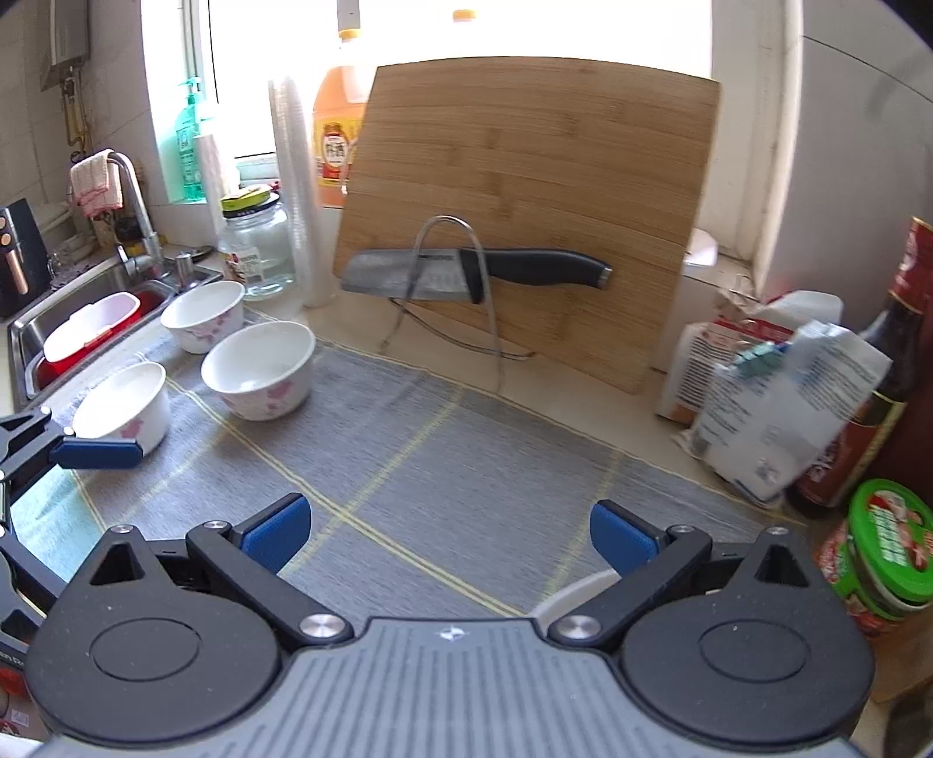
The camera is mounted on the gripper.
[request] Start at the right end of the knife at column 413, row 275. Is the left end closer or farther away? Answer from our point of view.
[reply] farther away
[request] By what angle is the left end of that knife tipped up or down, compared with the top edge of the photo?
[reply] 2° up
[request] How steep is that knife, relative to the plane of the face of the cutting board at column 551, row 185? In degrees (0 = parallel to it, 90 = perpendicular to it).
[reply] 3°
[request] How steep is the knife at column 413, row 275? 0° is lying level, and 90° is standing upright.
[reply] 12°
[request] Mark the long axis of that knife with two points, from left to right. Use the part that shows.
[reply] column 341, row 273 and column 486, row 278
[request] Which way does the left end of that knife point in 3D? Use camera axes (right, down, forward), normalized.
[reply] [-0.79, -0.19, 0.58]
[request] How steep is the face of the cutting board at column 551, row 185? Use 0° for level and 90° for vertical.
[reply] 68°
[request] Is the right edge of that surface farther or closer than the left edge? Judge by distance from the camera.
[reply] closer
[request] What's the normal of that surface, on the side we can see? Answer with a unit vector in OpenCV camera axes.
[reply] [-0.56, 0.17, -0.81]
